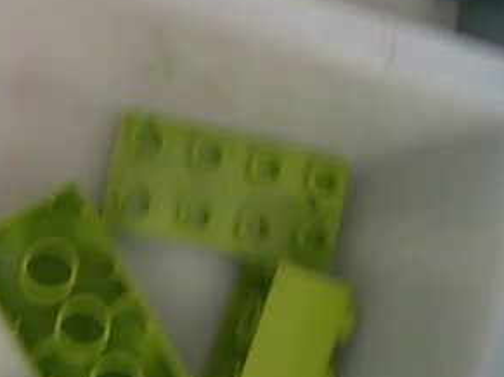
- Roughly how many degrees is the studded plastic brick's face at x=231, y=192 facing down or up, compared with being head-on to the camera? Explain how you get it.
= Normal (right, down, forward): [0.20, -0.04, -0.98]
Result: 2 deg up
